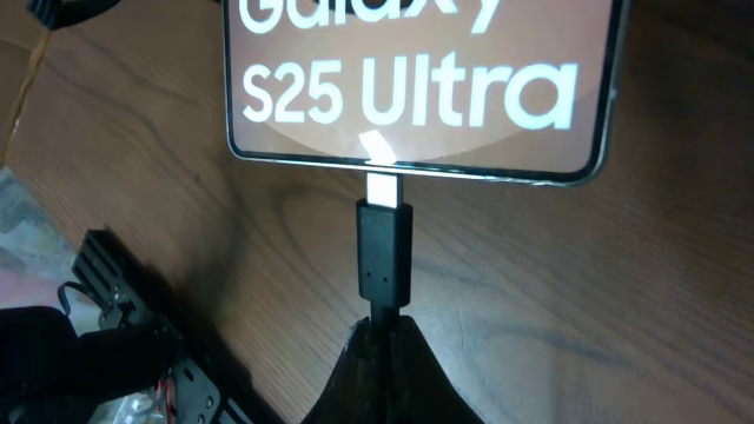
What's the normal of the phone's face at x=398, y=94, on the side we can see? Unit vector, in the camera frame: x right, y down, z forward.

x=-0.40, y=0.21, z=-0.89

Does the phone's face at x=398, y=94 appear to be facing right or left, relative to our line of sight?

left

